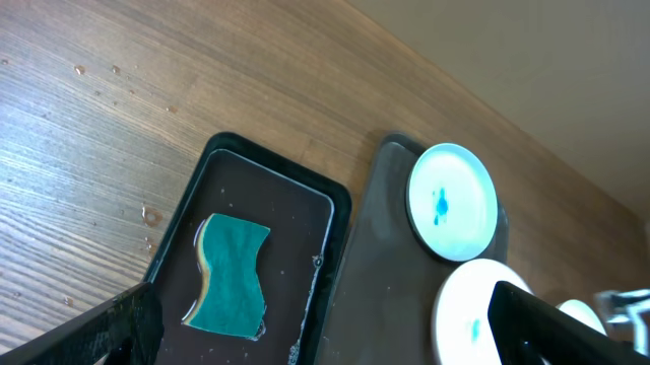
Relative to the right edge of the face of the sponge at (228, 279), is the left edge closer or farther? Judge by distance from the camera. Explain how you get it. Normal (right, down, forward): [0.44, -0.29, -0.85]
Result: closer
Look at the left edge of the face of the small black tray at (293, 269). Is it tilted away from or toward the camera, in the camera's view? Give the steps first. Normal (right, down, forward): [0.44, -0.27, -0.85]
Result: toward
